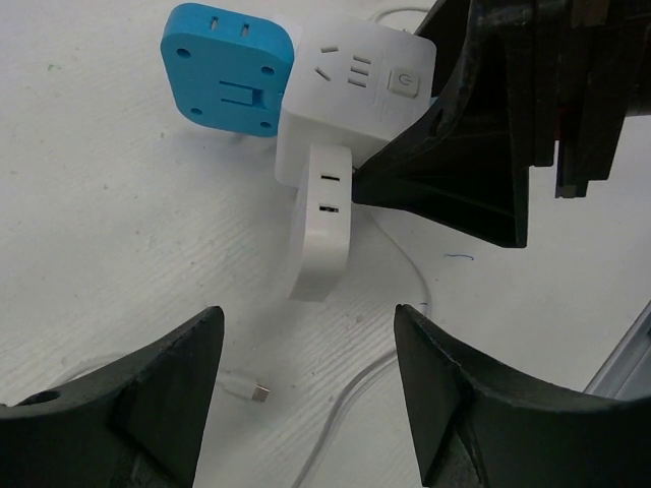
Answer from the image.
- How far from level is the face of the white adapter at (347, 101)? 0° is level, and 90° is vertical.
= 9°
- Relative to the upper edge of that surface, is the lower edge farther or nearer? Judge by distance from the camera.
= nearer
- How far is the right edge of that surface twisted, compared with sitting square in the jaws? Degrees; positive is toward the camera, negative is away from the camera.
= -9
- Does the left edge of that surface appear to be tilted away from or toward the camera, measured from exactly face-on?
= toward
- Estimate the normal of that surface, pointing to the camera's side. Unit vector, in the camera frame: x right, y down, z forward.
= (0.15, -0.30, -0.94)
